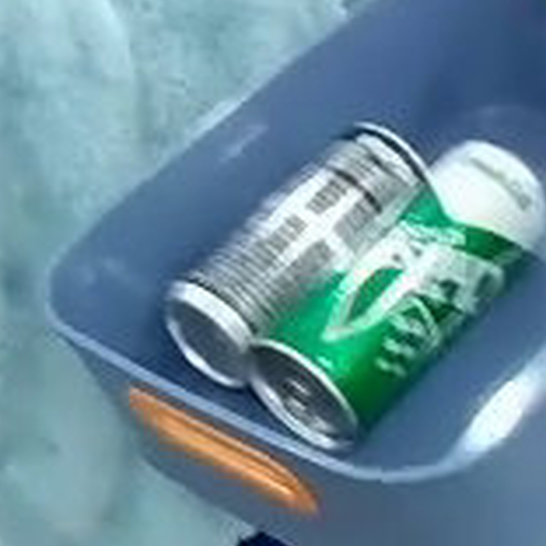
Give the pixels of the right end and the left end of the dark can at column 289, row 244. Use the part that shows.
column 405, row 142 and column 176, row 348
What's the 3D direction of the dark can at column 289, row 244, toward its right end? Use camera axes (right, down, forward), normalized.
x=0.66, y=-0.62, z=0.44
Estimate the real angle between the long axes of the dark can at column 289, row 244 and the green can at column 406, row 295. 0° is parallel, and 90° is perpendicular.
2 degrees.
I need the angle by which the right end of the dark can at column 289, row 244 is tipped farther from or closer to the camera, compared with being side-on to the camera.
Farther from the camera by 28 degrees.
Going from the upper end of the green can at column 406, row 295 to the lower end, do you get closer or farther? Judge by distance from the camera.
Closer.
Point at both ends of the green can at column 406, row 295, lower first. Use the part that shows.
column 286, row 425 and column 529, row 168
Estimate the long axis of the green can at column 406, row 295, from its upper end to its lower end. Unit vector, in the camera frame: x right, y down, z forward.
x=-0.62, y=0.64, z=-0.46
